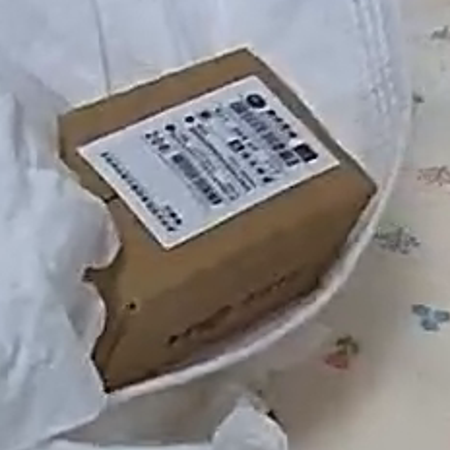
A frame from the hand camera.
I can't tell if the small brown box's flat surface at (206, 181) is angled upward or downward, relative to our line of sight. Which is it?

up

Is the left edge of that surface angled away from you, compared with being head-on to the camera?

no

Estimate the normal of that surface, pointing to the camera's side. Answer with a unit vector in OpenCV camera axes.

[0.30, -0.63, -0.72]

